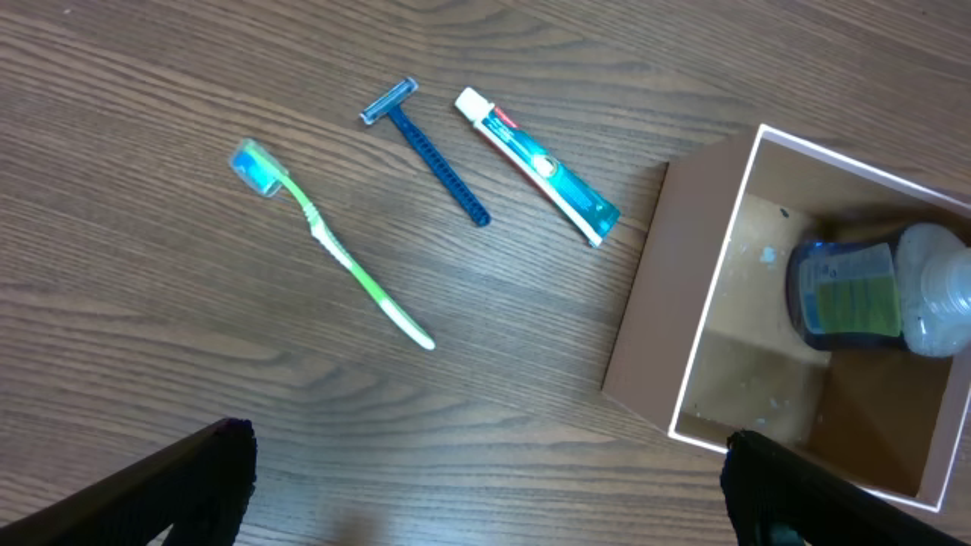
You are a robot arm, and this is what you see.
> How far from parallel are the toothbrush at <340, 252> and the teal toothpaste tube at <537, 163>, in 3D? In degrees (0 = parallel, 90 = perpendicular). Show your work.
Ends: upper <242, 141>; lower <429, 351>
Axis, lower to upper (right, down, forward): (-0.65, -0.75, -0.12)
Other ends: right <612, 231>; left <461, 94>
Other axis, left to right: (0.76, 0.62, 0.21)
Result: 11°
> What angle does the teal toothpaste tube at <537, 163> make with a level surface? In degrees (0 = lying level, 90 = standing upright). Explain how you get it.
Ends: left <461, 94>; right <612, 231>
Axis, right to left (right, down, forward): (-0.76, -0.62, -0.21)
Up: (0.14, 0.00, -0.99)
Result: 5°
